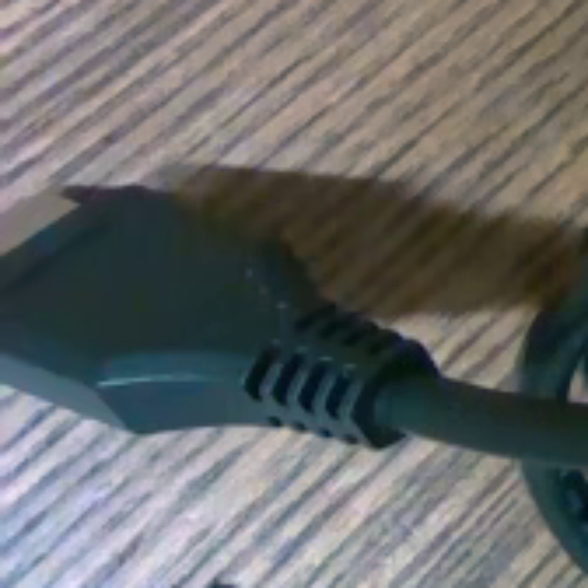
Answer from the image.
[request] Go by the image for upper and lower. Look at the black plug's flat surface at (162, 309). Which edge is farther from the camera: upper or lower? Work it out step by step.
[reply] Normal (right, down, forward): [-0.47, -0.41, -0.78]
Result: the upper edge
